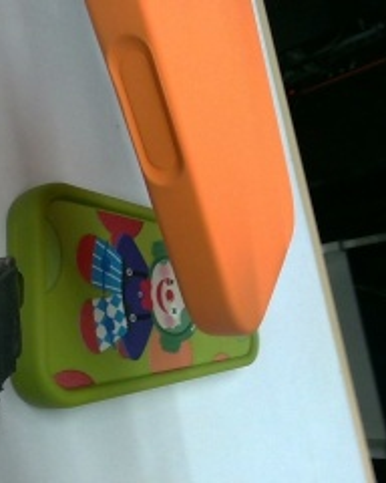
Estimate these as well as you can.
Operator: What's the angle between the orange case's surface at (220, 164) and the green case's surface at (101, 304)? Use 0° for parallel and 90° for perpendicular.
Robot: 7 degrees.
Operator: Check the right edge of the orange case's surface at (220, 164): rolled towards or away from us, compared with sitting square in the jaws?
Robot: Away.
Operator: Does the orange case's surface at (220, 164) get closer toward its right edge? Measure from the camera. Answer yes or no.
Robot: No.
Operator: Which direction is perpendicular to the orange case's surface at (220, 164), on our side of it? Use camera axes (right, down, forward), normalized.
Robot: (0.89, -0.12, -0.43)
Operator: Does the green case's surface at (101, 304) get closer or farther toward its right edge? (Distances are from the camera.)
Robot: Farther.
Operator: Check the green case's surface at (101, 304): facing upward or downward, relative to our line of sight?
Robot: Up.
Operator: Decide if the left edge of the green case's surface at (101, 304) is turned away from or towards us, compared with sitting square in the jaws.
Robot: Towards.
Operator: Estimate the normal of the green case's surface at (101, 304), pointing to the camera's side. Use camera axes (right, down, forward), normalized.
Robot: (0.84, -0.19, -0.51)
